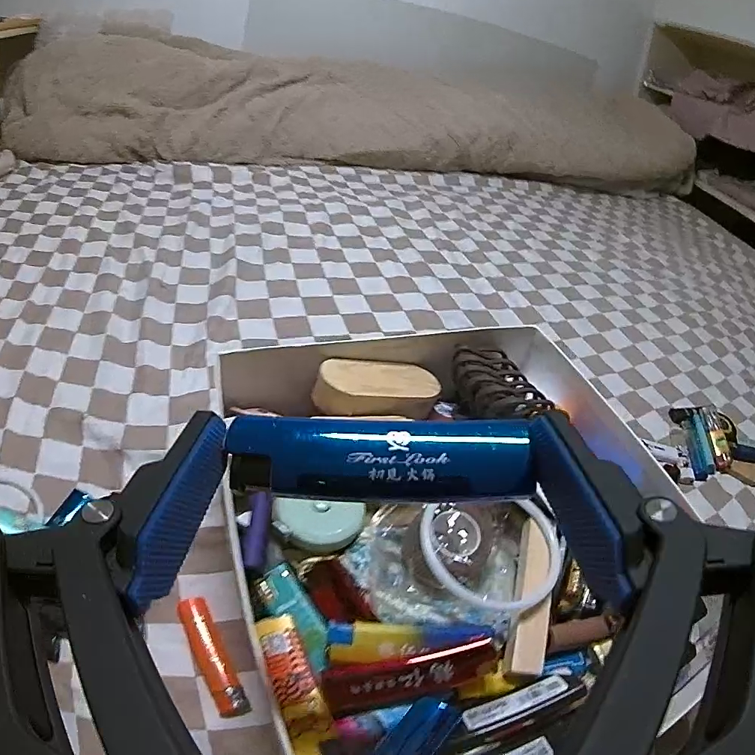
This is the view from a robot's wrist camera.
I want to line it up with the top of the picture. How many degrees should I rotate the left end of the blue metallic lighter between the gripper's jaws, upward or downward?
turn it 1 deg down
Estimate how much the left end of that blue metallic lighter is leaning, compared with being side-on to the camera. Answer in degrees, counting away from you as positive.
3
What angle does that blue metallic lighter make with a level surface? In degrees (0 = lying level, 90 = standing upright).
11 deg
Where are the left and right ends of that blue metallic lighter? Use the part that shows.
[224, 454] and [535, 457]
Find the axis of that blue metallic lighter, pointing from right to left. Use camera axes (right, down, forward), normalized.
(-1.00, 0.00, 0.05)
